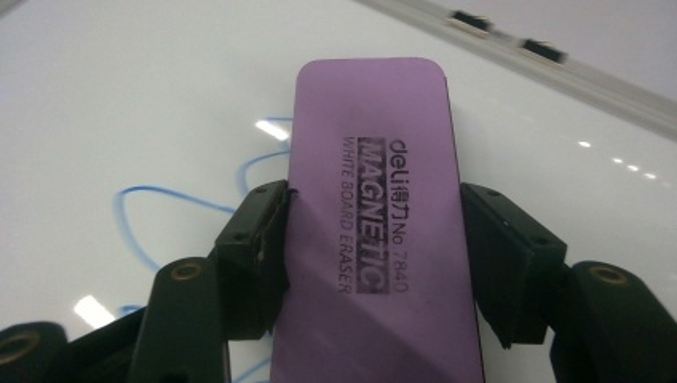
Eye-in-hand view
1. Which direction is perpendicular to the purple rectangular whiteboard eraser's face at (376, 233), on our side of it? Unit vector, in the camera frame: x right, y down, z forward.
[-0.06, -0.34, -0.94]
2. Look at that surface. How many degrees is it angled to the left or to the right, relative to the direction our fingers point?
5 degrees to the left
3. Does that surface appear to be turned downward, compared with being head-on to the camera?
No
